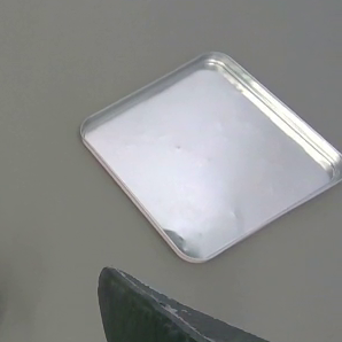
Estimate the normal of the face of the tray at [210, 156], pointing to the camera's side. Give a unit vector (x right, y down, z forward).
[0.22, -0.51, -0.83]
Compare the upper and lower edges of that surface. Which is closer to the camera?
The lower edge
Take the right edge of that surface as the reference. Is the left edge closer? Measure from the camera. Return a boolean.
True
